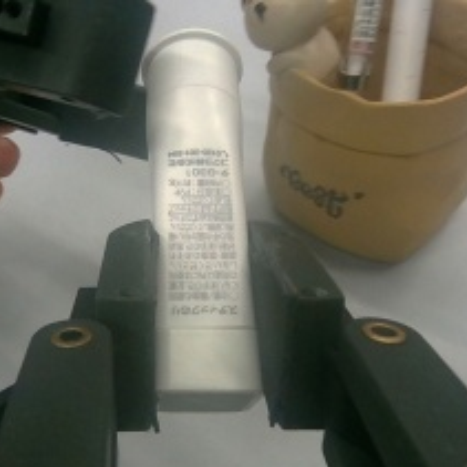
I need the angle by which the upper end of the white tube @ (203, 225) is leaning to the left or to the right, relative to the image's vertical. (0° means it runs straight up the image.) 2 degrees to the left
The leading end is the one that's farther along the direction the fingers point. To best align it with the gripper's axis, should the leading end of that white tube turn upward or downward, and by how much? Turn it 44 degrees downward
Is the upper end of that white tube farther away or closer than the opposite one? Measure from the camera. Farther away
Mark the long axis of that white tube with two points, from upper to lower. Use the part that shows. (195, 29) and (210, 411)
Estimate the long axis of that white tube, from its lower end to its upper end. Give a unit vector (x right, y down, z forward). x=-0.07, y=-0.85, z=0.52
